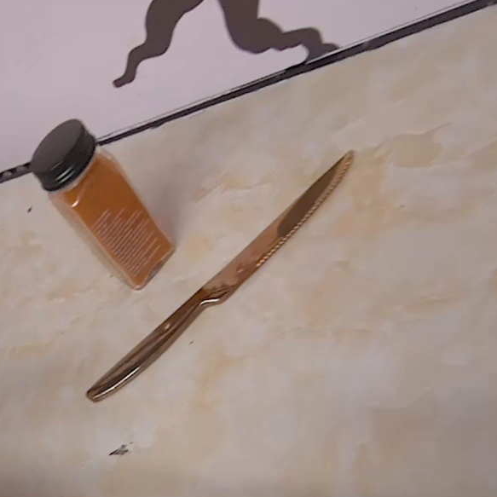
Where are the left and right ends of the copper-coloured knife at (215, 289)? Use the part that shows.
(91, 401) and (358, 159)

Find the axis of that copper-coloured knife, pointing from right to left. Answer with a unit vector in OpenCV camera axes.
(-0.75, 0.63, -0.18)

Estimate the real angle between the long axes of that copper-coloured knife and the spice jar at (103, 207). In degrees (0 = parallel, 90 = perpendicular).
89 degrees.

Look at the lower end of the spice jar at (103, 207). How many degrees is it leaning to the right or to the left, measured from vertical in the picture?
To the right by 37 degrees.

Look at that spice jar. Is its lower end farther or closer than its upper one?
Farther.

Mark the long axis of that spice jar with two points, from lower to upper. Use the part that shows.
(155, 275) and (47, 135)

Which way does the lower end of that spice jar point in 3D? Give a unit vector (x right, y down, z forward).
(0.44, 0.68, 0.59)

